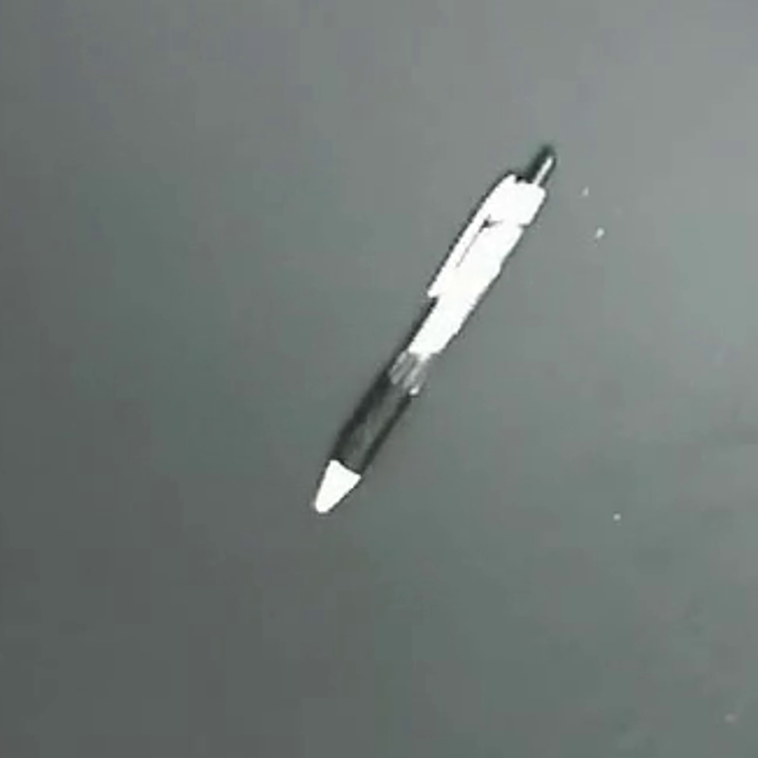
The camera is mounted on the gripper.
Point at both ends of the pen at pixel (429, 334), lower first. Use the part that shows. (316, 512) and (548, 147)
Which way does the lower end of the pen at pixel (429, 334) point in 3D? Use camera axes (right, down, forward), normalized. [-0.50, 0.79, 0.36]
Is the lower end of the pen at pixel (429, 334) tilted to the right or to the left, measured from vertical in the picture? Left.
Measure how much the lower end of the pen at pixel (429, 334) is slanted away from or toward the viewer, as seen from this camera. Away by 19°.
